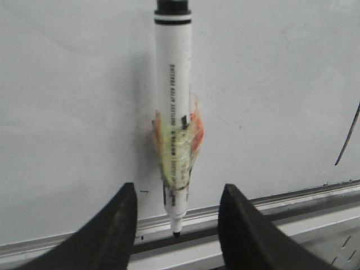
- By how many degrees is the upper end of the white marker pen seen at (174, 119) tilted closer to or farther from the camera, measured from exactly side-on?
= closer to the camera by 32 degrees
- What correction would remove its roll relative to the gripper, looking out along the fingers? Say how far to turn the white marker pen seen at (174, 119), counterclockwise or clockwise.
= turn it clockwise by 3 degrees
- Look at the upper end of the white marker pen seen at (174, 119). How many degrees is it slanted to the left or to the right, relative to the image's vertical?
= to the left by 1 degree
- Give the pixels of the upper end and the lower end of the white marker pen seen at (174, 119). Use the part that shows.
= (172, 0) and (176, 237)
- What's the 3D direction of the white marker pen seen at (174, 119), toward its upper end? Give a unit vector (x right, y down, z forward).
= [-0.01, -0.86, -0.50]
